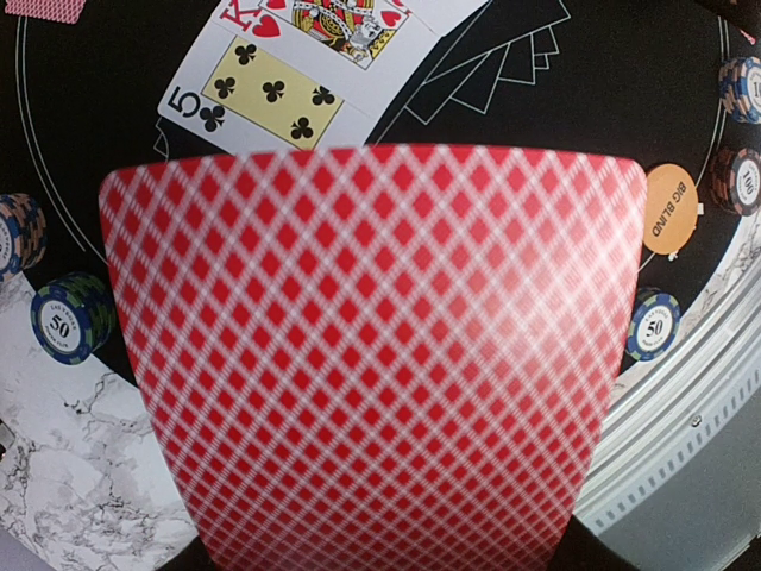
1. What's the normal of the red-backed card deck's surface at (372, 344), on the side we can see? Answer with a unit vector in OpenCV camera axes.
(0.03, 0.27, -0.96)
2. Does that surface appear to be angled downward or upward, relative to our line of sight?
Down
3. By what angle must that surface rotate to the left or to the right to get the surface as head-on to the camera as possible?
Turn it 1° left
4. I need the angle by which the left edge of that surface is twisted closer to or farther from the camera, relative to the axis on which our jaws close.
3° closer
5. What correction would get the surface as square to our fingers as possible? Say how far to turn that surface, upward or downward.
Turn it 7° down
